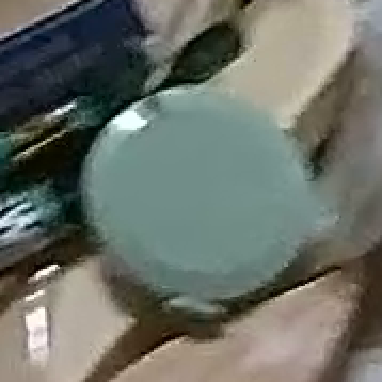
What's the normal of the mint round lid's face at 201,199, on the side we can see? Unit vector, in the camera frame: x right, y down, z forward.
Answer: x=0.15, y=-0.23, z=-0.96
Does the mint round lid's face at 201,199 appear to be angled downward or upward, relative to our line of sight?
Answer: up
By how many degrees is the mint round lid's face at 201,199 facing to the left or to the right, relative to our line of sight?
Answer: right by 9 degrees
